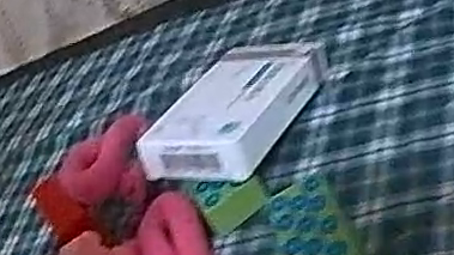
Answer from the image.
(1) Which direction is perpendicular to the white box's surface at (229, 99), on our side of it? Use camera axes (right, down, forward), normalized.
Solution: [-0.31, -0.85, -0.42]
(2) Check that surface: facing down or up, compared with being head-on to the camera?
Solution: Up.
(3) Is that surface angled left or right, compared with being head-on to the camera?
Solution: Left.
